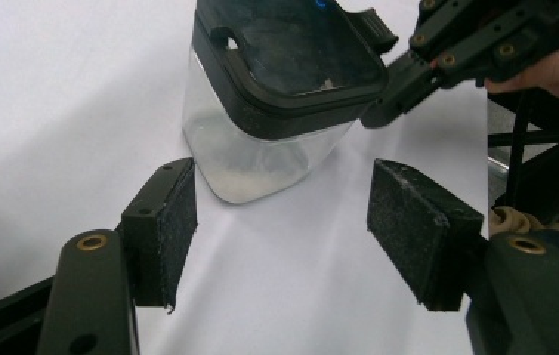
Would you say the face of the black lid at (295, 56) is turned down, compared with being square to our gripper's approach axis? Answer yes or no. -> no
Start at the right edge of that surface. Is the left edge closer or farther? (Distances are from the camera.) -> closer
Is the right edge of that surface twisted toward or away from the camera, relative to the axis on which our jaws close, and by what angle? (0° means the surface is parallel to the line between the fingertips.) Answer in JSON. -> {"direction": "away", "degrees": 13}
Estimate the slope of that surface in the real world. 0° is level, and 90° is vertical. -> 3°
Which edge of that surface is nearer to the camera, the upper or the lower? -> lower
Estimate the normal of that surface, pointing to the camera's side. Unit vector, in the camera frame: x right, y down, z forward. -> x=0.30, y=-0.43, z=-0.85
